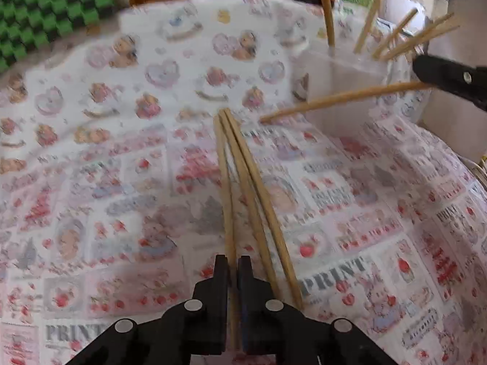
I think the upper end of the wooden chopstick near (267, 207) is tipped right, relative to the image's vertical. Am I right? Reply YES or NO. NO
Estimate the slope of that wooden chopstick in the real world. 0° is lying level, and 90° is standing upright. 1 deg.
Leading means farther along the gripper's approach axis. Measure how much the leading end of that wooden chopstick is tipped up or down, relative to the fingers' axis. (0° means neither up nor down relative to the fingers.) Up by 36 deg.
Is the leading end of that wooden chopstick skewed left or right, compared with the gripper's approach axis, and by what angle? Left by 13 deg.
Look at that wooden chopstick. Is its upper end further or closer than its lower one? Further.
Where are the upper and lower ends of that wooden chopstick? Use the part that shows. (227, 107) and (302, 309)
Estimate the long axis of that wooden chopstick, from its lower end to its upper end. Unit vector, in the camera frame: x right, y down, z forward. [-0.23, -0.70, 0.68]
